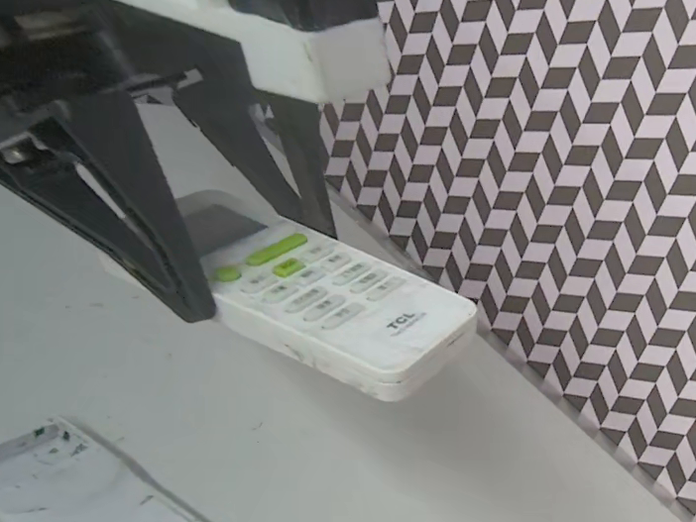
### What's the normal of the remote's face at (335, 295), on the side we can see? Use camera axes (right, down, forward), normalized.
[-0.03, -0.82, -0.57]

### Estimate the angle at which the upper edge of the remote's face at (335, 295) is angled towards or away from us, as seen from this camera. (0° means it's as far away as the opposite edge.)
53 deg away.

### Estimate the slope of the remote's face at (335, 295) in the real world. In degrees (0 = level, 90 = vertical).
16 deg.

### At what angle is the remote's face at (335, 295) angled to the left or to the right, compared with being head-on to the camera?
4 deg left.

